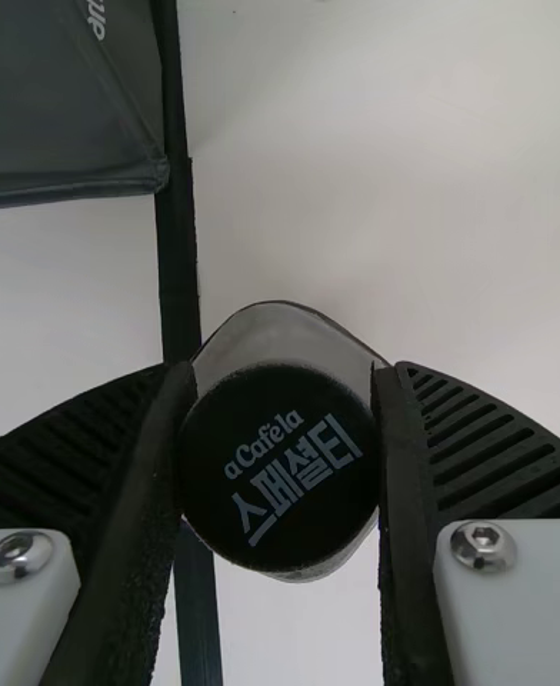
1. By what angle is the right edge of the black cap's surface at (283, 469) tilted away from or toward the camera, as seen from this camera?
Toward by 6°
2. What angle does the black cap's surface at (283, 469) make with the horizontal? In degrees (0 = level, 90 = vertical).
12°
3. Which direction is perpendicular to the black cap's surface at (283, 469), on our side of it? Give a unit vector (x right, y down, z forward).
[-0.11, 0.03, -0.99]
